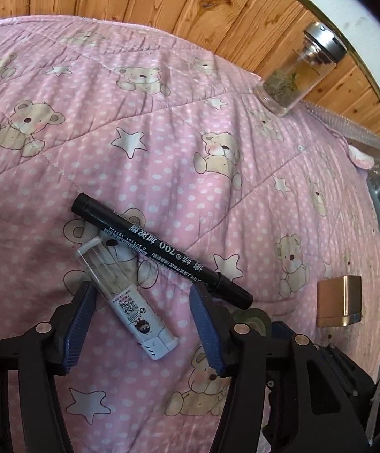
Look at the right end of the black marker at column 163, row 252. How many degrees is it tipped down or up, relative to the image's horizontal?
down by 31°
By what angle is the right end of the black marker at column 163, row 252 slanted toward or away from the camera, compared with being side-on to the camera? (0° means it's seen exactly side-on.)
away by 14°
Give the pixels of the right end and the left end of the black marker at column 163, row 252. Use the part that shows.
column 251, row 304 and column 74, row 199
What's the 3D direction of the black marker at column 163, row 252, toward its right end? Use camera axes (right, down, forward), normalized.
[0.82, 0.52, 0.24]
